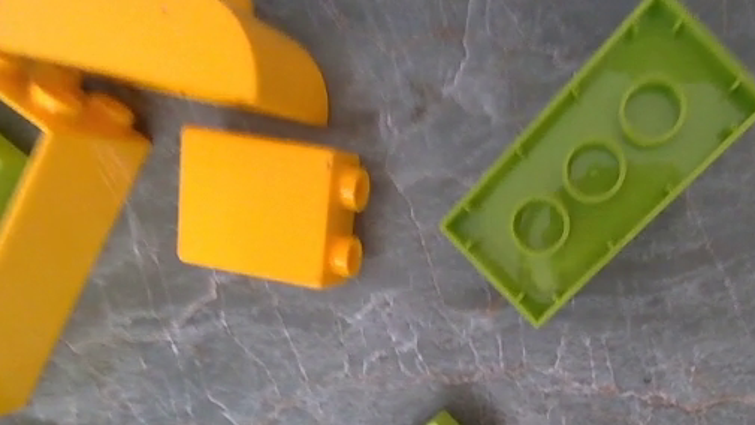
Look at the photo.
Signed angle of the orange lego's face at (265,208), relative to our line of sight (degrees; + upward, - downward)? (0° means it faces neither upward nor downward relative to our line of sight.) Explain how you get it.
Normal (right, down, forward): x=-0.36, y=0.00, z=-0.93
Result: -1
